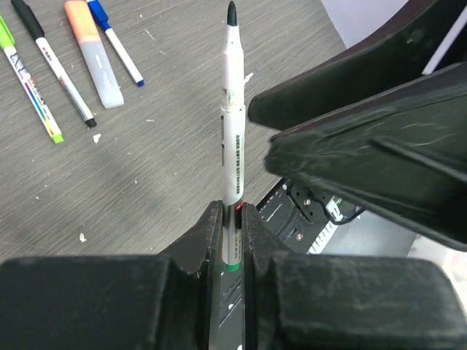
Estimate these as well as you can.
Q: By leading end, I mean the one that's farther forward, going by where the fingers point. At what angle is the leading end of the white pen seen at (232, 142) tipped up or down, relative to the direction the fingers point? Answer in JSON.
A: {"direction": "up", "degrees": 73}
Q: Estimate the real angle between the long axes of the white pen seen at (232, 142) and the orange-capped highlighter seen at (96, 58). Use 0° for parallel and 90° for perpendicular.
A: 33°
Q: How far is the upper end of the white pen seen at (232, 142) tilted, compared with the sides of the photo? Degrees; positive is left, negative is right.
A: -1
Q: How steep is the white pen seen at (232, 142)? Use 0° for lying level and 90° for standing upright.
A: 36°
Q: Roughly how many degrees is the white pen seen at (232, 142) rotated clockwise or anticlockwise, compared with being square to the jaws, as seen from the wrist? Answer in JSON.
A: {"direction": "none", "degrees": 0}
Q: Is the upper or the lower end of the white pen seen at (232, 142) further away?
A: the lower end
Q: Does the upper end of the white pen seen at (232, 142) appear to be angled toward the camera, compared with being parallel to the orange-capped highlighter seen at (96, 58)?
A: yep
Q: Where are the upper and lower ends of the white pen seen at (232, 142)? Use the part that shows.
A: (233, 1) and (231, 270)
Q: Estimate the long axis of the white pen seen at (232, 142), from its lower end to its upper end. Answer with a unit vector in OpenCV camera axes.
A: x=0.01, y=-0.84, z=-0.55
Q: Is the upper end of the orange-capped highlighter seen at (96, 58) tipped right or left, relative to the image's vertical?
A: left
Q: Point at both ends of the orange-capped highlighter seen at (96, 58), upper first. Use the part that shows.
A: (72, 0) and (115, 107)
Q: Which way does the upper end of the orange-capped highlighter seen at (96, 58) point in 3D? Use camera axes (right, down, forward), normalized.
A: x=-0.34, y=-0.93, z=-0.11
